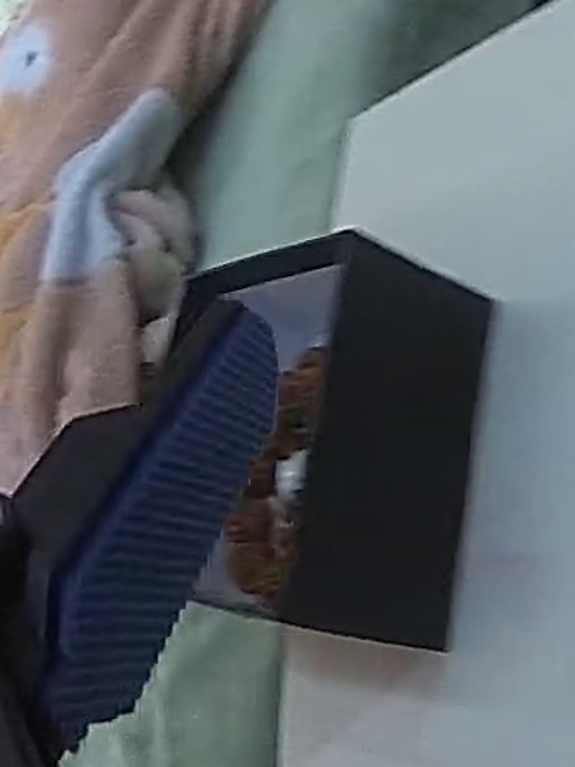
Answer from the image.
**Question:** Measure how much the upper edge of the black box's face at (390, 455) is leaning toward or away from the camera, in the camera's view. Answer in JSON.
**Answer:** {"direction": "away", "degrees": 3}

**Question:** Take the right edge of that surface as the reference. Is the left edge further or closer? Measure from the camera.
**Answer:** Closer

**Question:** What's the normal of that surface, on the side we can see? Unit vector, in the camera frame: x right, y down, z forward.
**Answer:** x=0.55, y=-0.07, z=-0.83

